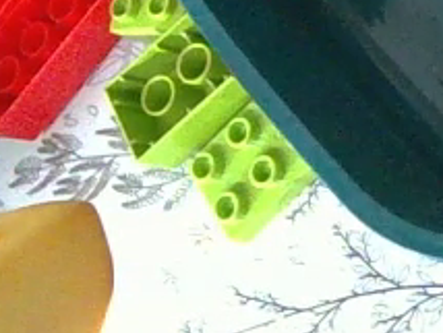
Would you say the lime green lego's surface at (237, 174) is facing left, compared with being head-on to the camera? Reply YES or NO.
YES
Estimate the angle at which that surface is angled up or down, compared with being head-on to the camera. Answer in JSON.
{"direction": "up", "degrees": 5}
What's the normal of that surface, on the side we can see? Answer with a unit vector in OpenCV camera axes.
(-0.58, -0.08, -0.81)
